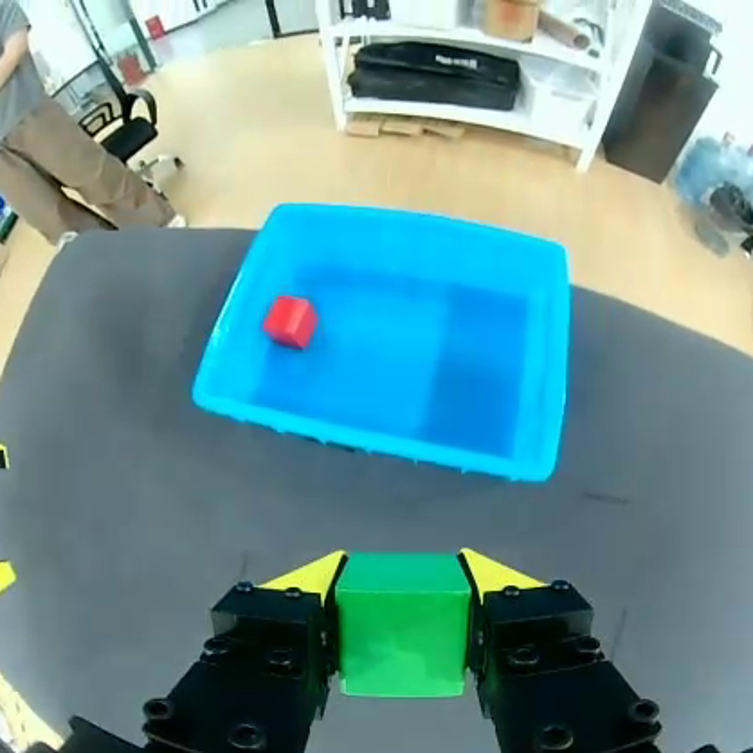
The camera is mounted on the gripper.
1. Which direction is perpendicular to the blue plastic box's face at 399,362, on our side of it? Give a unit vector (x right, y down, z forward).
[-0.10, -0.33, -0.94]
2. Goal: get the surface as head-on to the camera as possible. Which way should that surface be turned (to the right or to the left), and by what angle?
Turn it right by 3 degrees.
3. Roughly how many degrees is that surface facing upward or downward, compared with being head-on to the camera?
Up by 21 degrees.
